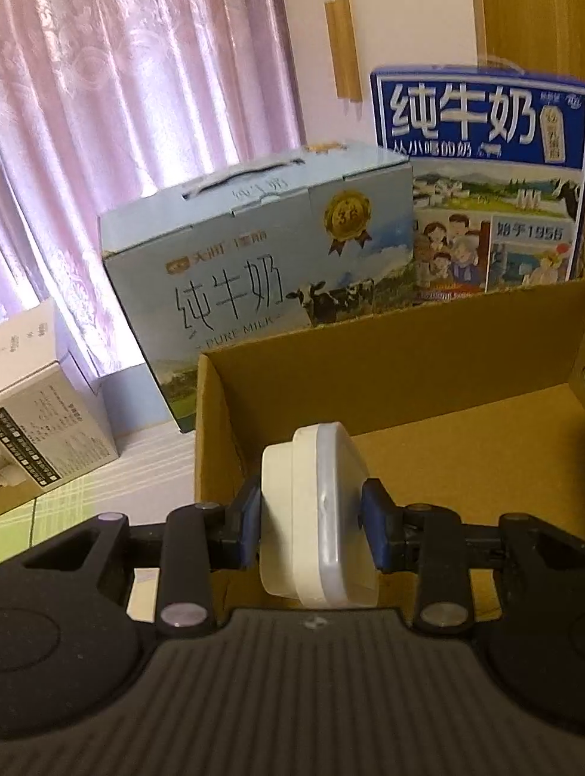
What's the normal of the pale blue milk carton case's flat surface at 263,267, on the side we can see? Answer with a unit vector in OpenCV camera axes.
[0.41, 0.60, -0.69]
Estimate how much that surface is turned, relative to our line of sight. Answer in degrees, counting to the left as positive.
-22
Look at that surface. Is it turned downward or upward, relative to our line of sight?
down
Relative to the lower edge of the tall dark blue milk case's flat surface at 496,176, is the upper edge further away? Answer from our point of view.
nope
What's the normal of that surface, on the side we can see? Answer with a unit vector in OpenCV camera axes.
[-0.26, 0.70, -0.66]
